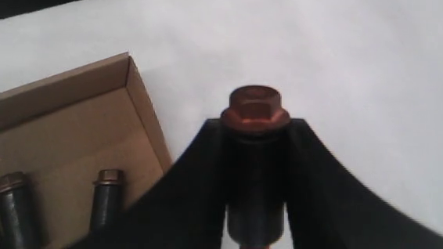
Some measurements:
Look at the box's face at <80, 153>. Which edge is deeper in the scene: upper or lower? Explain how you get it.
Normal (right, down, forward): (0.30, -0.23, -0.93)
Result: the upper edge
